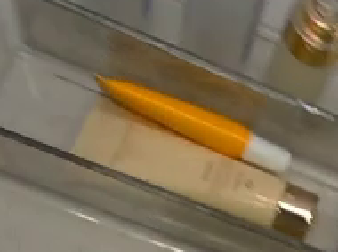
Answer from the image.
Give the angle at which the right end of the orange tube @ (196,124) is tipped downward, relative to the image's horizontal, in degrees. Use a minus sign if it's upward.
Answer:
24
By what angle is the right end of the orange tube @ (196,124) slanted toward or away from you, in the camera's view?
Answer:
Toward me by 11°.
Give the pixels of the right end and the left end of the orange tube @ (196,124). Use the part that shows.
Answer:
(288,165) and (96,80)
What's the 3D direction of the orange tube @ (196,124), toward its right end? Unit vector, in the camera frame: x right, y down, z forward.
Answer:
(0.91, 0.37, -0.21)
